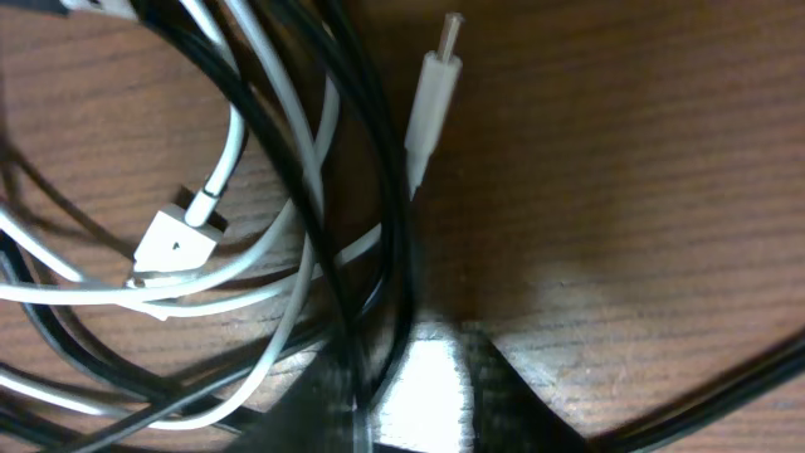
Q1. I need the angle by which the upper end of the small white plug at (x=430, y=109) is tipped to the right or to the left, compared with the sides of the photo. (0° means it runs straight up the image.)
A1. 15° to the right

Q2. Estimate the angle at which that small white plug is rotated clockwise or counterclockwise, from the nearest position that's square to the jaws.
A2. 14° clockwise

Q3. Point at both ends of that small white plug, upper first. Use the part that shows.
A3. (x=456, y=12) and (x=408, y=196)

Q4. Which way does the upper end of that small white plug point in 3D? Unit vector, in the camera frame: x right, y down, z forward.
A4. (0.24, -0.93, -0.28)

